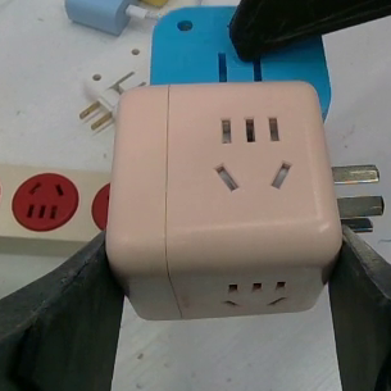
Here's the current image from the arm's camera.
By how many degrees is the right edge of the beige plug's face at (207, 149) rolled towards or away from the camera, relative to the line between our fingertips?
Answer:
1° away
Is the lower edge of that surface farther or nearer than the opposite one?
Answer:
nearer
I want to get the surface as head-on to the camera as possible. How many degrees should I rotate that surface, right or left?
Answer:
turn it 4° right
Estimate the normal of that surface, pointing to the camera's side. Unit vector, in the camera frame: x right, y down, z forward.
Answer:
[-0.08, -0.44, -0.90]
